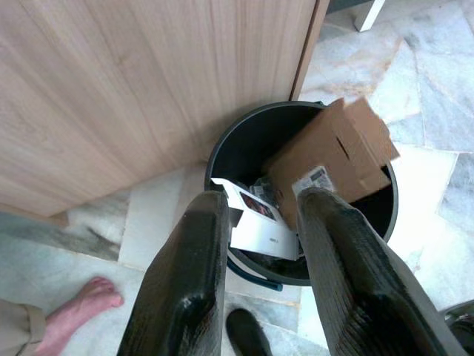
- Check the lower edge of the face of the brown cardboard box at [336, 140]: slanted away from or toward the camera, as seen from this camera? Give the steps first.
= Normal (right, down, forward): [-0.75, 0.30, -0.59]
Result: Away from the camera
